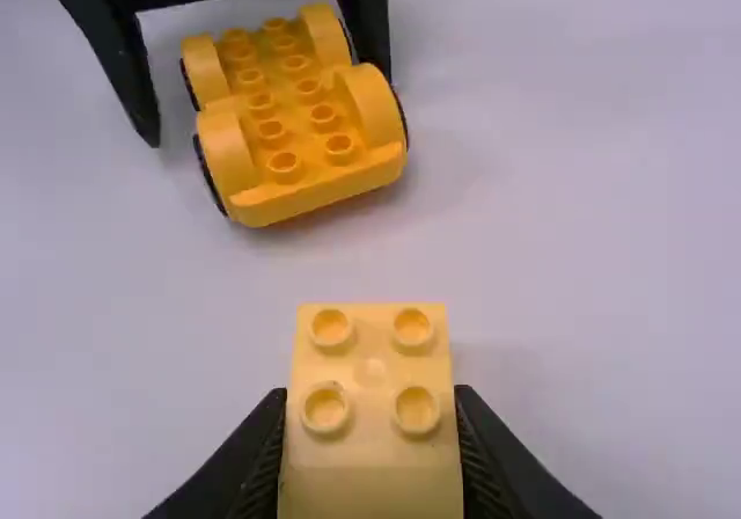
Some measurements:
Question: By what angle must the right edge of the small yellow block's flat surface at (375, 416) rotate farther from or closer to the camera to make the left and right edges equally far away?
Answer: Turn it 1 deg farther from the camera

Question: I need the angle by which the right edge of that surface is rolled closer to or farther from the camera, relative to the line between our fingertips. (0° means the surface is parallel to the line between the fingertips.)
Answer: 1 deg closer

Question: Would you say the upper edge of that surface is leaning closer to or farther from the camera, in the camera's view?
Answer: Farther

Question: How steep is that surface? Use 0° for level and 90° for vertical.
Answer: 5 deg

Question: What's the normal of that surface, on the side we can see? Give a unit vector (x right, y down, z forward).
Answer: x=-0.03, y=-0.61, z=-0.79

